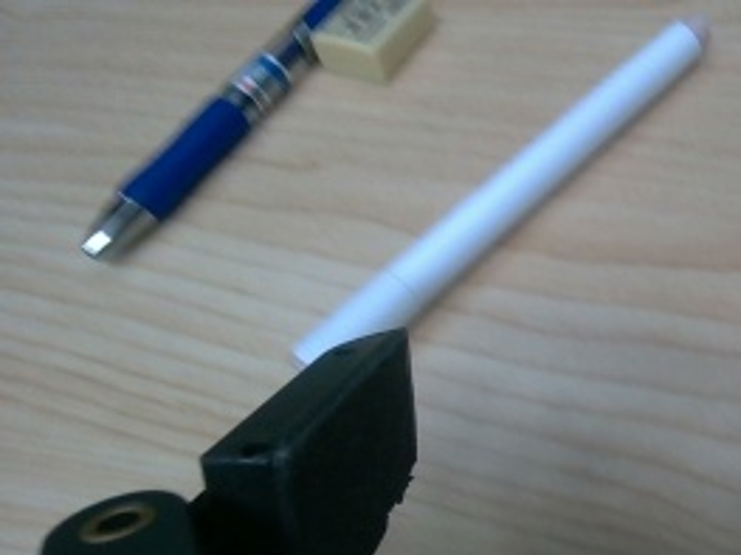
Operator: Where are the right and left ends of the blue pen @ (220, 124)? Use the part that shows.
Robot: (342, 4) and (88, 254)
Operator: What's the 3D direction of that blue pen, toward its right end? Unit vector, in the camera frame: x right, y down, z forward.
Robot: [0.52, -0.77, 0.37]
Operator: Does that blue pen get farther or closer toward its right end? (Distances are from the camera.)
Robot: farther
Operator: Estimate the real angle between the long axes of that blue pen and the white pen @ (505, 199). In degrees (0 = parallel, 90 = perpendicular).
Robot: 17°
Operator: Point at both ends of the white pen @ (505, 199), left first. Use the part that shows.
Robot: (309, 370) and (707, 24)
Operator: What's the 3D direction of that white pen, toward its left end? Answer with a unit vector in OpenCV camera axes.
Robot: [-0.73, 0.65, -0.20]
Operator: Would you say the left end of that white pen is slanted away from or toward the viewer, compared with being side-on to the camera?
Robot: toward
